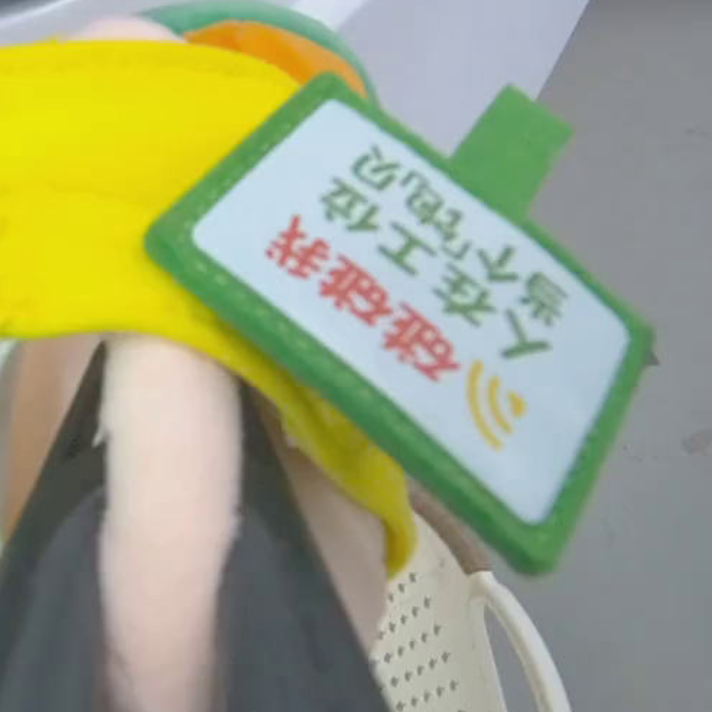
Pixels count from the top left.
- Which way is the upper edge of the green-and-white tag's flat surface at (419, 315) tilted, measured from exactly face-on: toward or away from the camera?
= away
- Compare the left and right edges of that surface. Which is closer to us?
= left
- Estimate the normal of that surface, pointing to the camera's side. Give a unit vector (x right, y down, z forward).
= (0.39, -0.38, -0.84)
